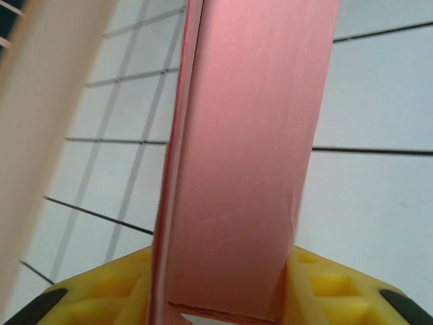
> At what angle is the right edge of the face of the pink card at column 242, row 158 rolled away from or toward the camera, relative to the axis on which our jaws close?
12° away from the camera
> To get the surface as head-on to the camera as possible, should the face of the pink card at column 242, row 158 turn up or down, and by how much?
Turn it 1° down
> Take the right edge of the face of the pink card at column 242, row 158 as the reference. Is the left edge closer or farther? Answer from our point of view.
Closer
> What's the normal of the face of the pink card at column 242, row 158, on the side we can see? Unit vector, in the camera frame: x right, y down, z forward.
x=0.21, y=-0.01, z=-0.98
